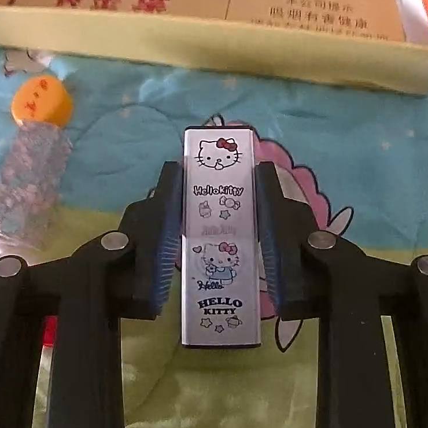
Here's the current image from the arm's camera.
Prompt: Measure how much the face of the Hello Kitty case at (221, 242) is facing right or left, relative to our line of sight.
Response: 2 deg left

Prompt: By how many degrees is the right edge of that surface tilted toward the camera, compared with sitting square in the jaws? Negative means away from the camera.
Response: 2

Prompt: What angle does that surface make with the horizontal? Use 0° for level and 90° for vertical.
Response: 3 deg

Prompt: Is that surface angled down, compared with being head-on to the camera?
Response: no

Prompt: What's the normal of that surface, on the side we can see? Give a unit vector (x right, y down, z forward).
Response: x=-0.05, y=-0.23, z=-0.97

